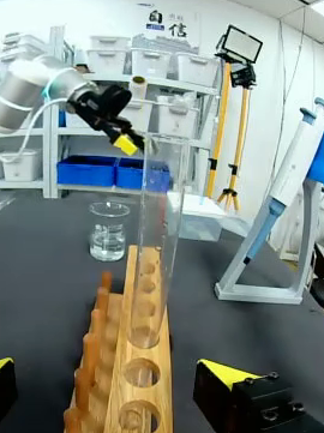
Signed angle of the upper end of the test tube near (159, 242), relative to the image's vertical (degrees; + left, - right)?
-7
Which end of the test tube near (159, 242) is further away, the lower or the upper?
lower
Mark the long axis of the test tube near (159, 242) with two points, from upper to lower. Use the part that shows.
(169, 135) and (142, 347)
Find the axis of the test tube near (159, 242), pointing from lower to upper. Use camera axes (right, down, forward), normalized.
(0.12, -0.96, -0.26)
